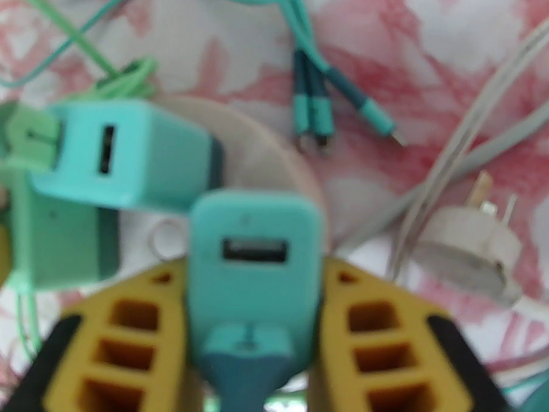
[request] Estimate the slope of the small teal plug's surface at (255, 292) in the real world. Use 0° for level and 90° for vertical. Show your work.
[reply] Normal (right, down, forward): (0.01, 0.04, -1.00)
Up: (-0.24, 0.08, -0.97)
Result: 15°.
